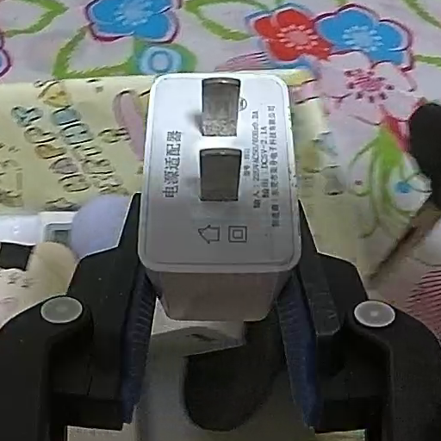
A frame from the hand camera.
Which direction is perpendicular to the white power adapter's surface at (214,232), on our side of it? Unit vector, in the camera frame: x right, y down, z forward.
[0.01, -0.35, -0.94]
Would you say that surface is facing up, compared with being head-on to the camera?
yes
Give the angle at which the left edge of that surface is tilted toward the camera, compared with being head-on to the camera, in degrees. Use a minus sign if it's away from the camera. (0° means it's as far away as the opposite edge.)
0
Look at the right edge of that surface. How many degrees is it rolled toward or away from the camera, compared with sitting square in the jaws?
1 deg toward the camera
